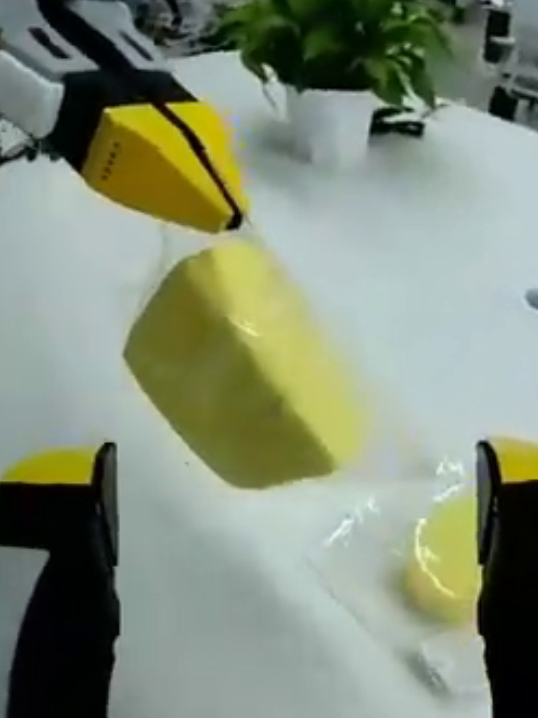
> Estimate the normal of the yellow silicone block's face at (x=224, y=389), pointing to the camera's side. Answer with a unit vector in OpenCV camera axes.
[-0.52, 0.38, -0.77]
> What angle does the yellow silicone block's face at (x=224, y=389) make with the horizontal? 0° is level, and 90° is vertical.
71°
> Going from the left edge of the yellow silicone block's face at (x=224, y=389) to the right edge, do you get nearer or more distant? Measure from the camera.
nearer
